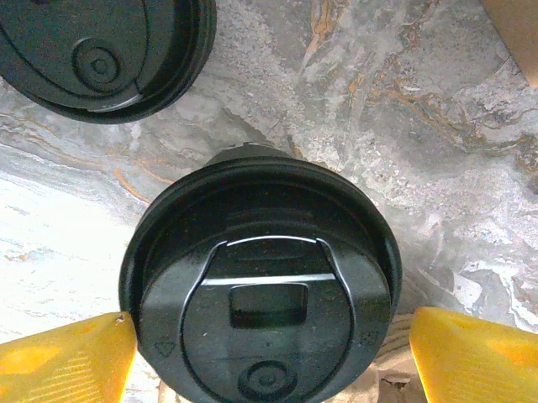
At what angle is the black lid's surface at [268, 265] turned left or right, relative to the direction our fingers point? 9 deg right
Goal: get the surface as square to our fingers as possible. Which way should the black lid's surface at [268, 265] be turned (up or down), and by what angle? turn it 1 deg down
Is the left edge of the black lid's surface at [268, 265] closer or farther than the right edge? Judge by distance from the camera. closer
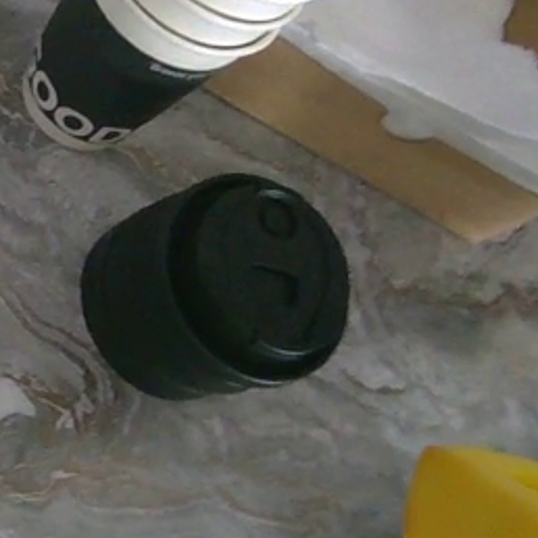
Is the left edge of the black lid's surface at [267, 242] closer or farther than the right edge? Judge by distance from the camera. closer
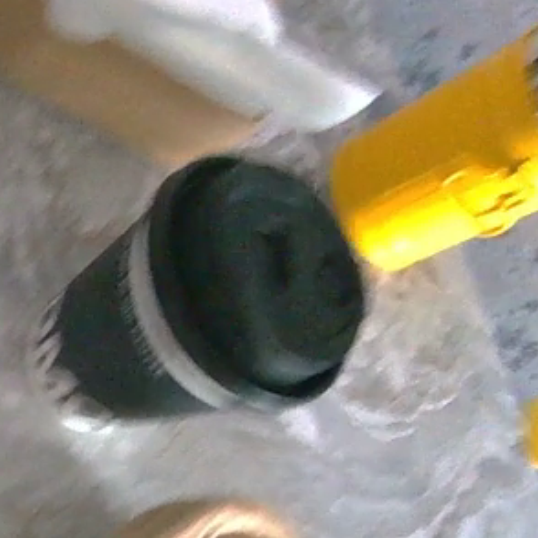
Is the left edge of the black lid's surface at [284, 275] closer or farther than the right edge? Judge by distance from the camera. closer
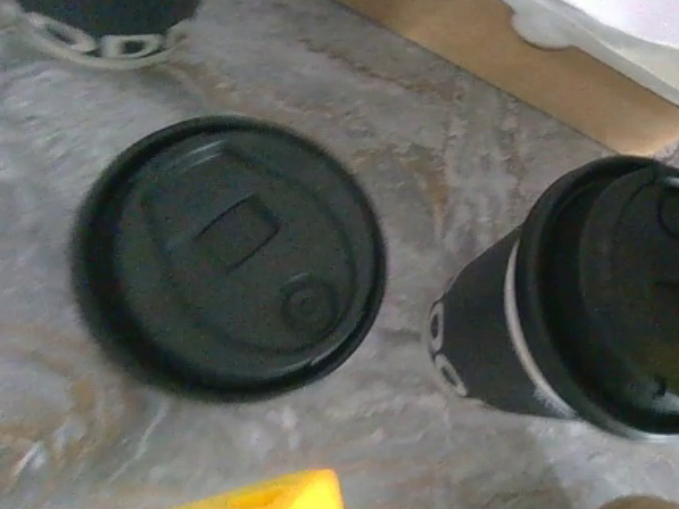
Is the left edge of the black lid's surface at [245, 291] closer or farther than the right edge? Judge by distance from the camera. closer
